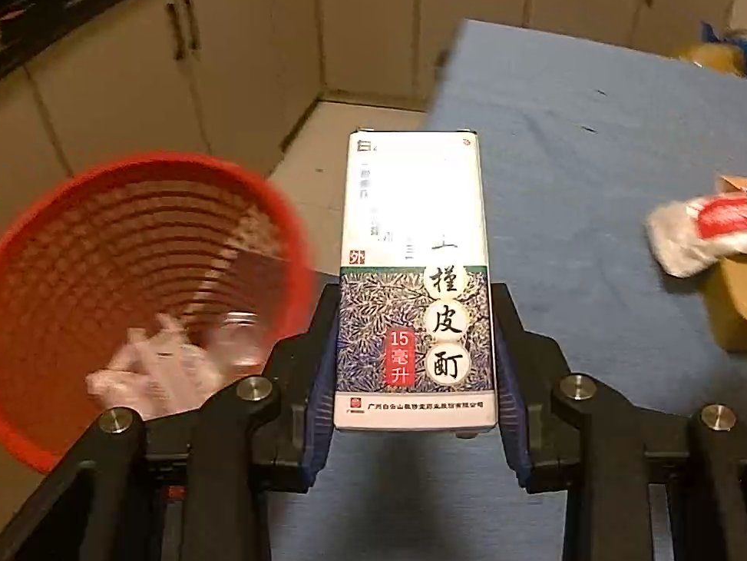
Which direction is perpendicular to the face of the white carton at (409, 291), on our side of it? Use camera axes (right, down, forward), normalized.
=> [-0.10, -0.33, -0.94]
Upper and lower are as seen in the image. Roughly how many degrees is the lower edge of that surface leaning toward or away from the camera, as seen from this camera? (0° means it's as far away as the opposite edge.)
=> 18 deg toward.
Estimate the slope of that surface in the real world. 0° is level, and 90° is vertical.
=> 20 deg.
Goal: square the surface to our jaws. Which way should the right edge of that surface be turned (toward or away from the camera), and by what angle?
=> Turn it 2 deg away from the camera.
